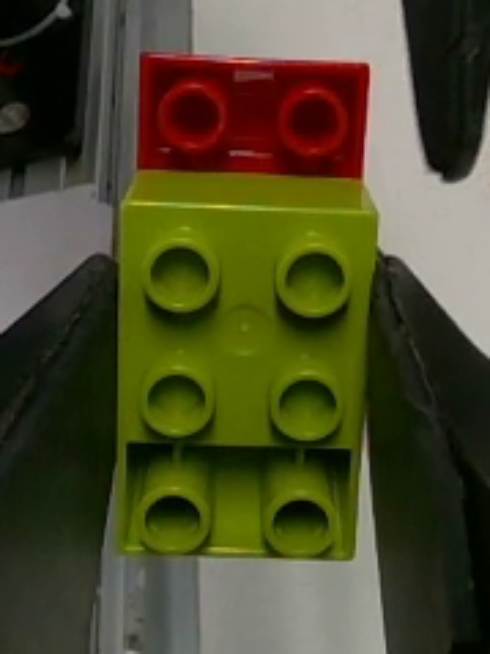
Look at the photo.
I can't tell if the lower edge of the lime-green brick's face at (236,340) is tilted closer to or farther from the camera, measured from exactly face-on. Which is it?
Farther
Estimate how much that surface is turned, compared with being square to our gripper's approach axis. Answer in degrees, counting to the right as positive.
3
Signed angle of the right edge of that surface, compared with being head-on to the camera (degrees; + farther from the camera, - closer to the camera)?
-1
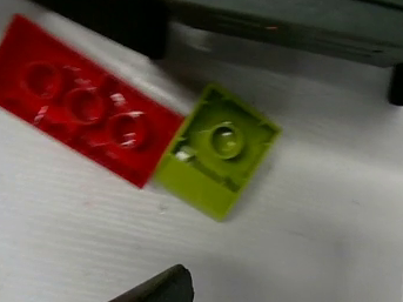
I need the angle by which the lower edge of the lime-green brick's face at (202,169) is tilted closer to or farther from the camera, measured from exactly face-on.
Farther by 4°
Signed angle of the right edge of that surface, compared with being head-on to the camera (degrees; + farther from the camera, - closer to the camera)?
-5
